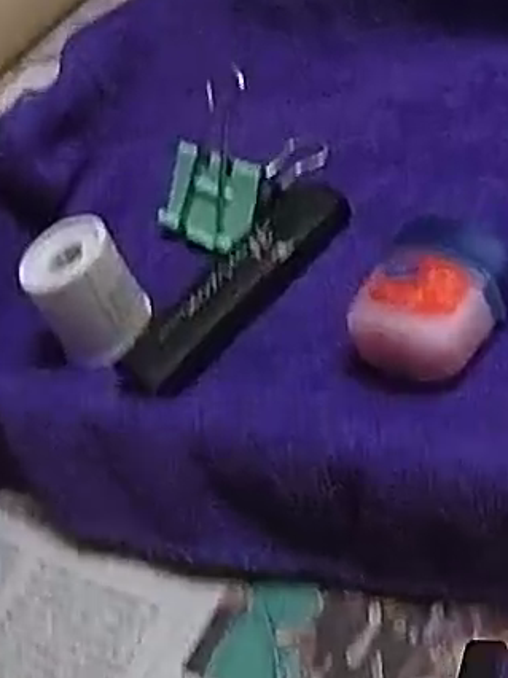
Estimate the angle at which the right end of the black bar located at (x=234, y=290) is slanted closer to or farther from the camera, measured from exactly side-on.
Farther by 19 degrees

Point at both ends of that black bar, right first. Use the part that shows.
(x=339, y=190) and (x=133, y=393)

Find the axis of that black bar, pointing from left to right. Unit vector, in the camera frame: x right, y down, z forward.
x=0.67, y=-0.68, z=0.30

